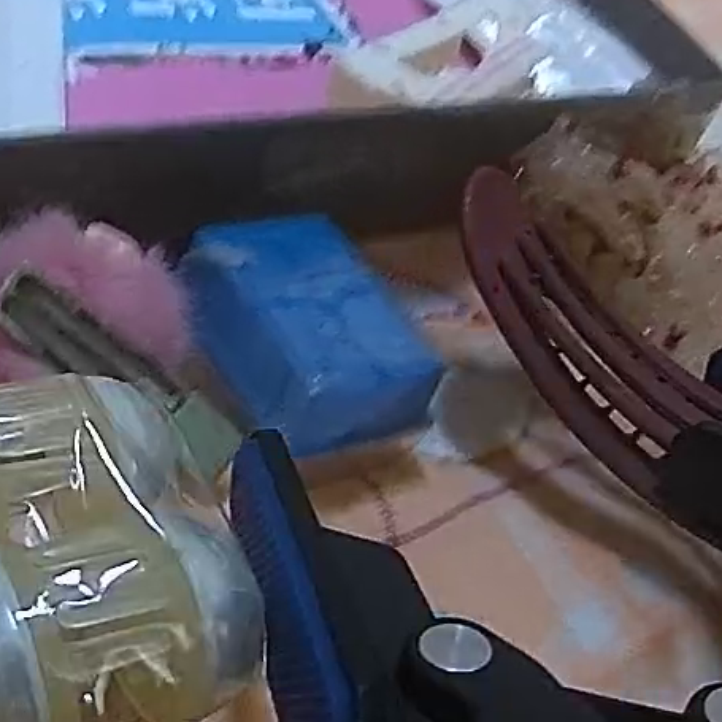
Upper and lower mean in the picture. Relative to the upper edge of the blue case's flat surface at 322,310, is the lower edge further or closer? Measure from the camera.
closer
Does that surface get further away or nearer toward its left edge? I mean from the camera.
nearer
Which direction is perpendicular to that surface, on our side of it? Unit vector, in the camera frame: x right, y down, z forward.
[0.39, -0.64, -0.66]
